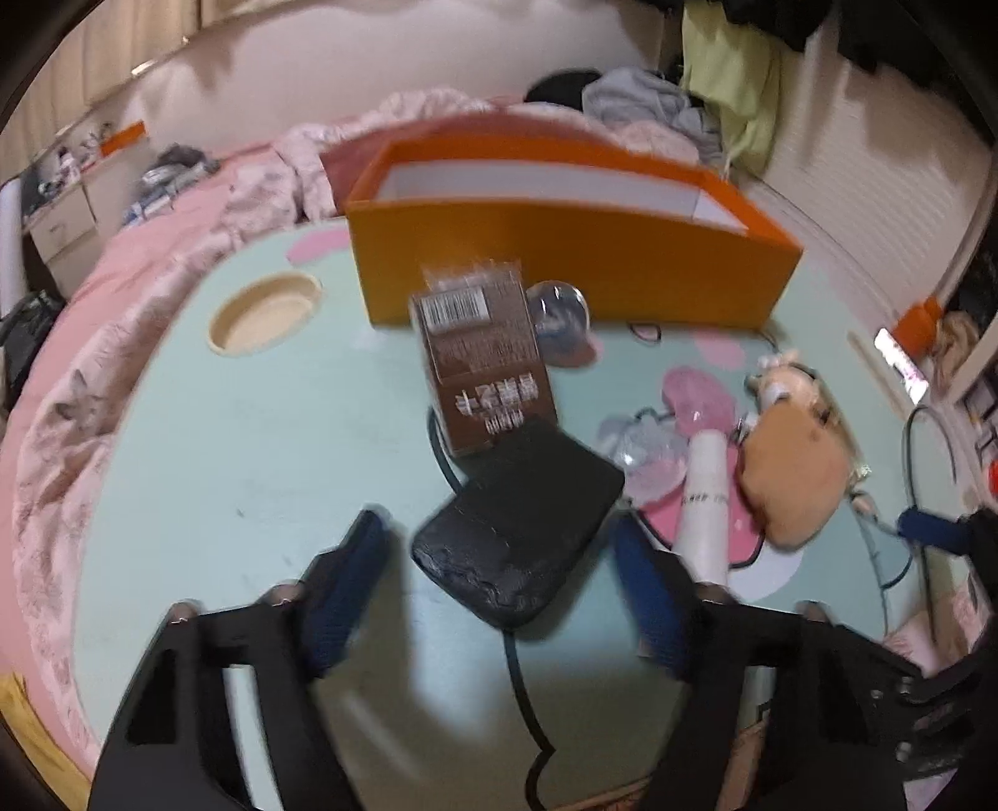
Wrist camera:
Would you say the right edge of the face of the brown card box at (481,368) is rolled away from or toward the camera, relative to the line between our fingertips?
Away.
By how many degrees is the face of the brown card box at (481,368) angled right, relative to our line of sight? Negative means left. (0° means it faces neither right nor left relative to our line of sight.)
11
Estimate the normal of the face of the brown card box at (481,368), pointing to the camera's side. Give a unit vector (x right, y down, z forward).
x=0.24, y=-0.01, z=-0.97
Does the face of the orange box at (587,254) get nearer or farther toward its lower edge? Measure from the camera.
Farther.
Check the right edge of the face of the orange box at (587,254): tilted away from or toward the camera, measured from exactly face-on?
Away.
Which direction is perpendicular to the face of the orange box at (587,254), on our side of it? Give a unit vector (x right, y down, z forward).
x=0.08, y=0.80, z=-0.59
